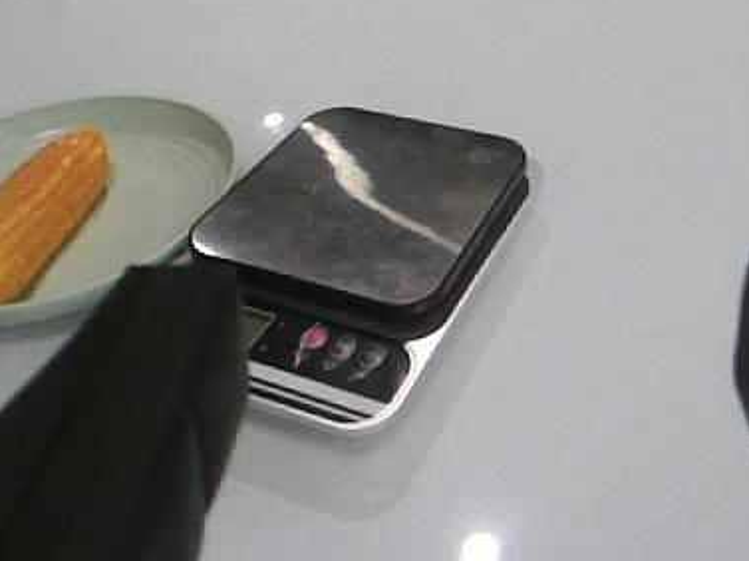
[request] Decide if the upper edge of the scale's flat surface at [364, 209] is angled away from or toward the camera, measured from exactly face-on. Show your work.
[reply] Normal (right, down, forward): (-0.10, -0.76, -0.65)
Result: Away
